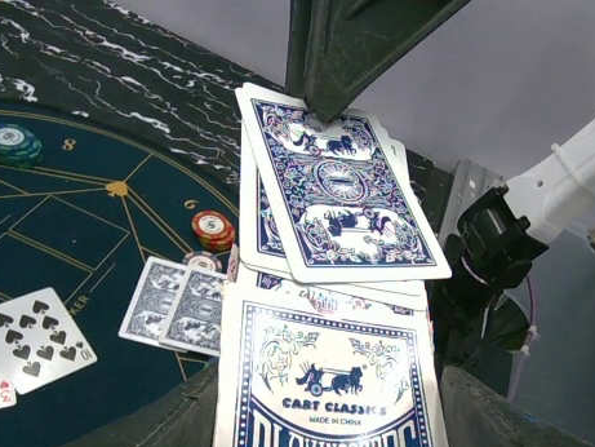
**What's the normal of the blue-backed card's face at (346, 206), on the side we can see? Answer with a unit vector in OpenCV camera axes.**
(0.27, -0.69, -0.67)

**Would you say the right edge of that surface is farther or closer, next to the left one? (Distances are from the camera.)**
Farther.

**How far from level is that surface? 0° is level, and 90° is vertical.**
1 degree.

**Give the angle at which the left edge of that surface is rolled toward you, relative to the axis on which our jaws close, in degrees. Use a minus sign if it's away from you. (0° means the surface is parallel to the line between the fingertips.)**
19

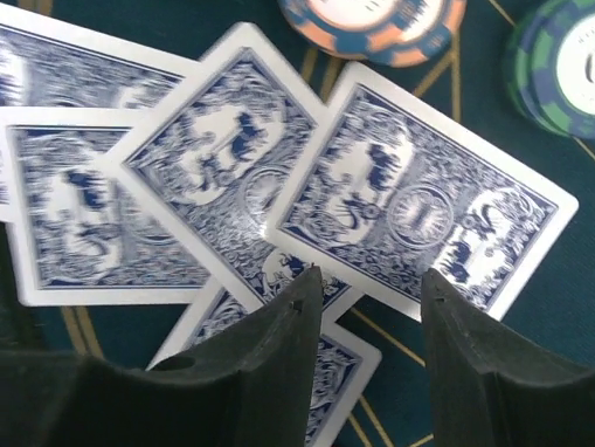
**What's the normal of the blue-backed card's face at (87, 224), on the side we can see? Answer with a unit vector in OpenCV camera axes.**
(-0.08, 0.27, -0.96)

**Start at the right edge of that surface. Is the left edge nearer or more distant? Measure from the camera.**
More distant.

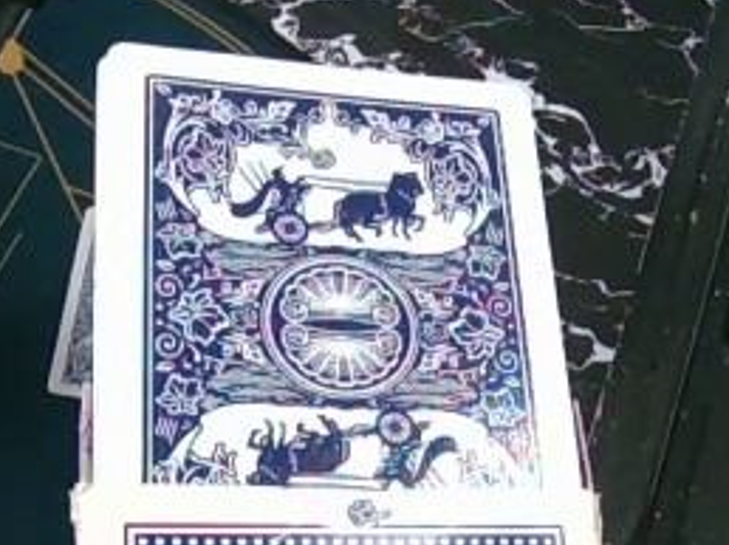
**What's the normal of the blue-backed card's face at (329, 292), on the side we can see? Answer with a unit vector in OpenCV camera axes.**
(0.19, -0.55, -0.81)

